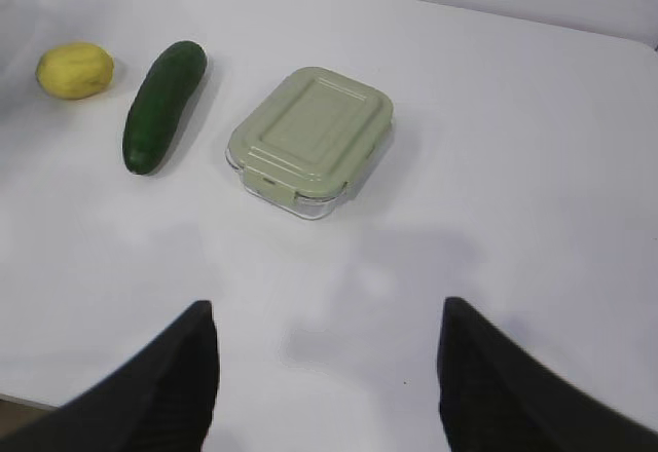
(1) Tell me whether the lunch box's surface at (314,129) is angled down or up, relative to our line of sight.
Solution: Up.
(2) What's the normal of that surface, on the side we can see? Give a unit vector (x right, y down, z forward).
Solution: x=0.11, y=-0.58, z=-0.81
